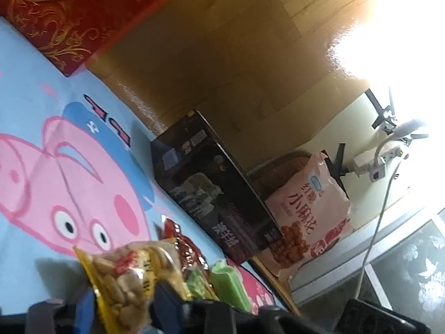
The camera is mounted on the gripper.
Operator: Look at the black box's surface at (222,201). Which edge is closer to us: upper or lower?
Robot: upper
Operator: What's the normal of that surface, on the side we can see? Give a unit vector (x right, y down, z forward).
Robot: [0.26, 0.46, -0.85]
